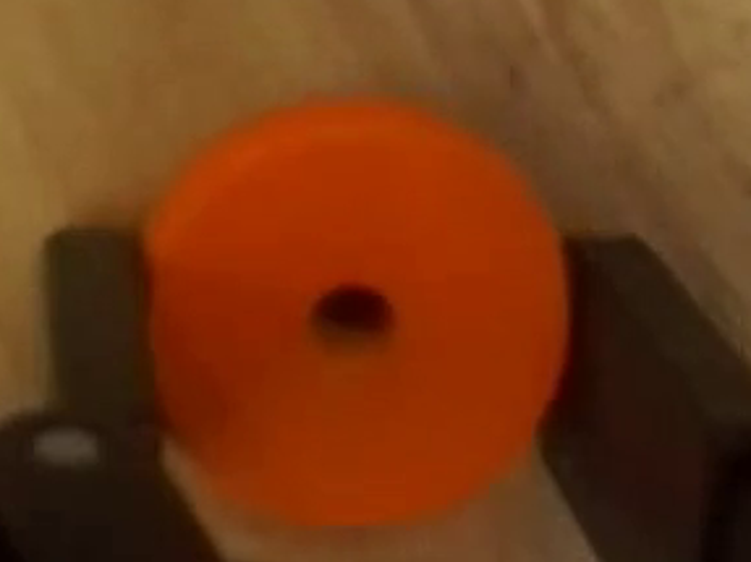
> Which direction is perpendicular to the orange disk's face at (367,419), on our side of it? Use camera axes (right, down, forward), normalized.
(0.18, 0.21, -0.96)
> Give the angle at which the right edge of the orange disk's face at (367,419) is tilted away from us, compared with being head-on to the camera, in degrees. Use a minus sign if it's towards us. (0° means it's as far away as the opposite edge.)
10
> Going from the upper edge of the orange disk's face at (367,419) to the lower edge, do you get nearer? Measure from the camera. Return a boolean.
False
